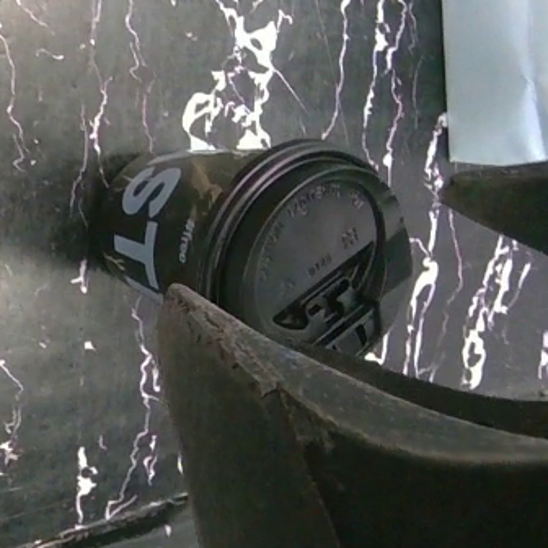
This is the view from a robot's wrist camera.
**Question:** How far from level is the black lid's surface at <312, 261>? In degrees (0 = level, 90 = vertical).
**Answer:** 2 degrees

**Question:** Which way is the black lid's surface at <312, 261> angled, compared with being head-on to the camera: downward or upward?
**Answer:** down

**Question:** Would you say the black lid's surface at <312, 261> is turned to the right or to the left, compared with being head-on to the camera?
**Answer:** right

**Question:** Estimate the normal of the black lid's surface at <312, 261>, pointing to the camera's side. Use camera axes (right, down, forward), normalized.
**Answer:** x=0.70, y=0.25, z=-0.67

